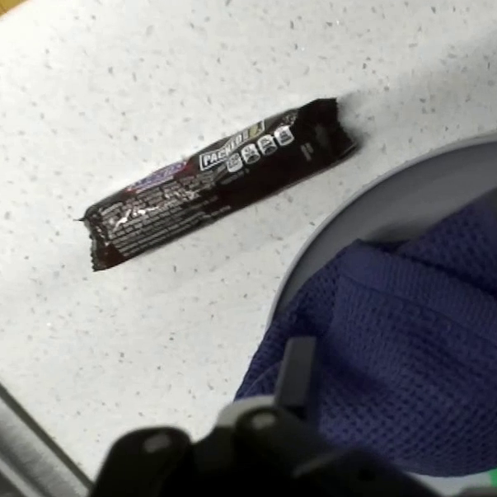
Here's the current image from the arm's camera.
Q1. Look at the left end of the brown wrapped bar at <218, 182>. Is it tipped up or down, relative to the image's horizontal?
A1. down

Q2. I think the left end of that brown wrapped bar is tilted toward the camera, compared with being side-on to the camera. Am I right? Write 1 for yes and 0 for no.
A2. 0

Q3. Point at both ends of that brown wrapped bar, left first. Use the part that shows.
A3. <80, 249> and <347, 120>

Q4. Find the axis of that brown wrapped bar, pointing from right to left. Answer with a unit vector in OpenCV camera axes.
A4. x=-0.86, y=0.41, z=0.30

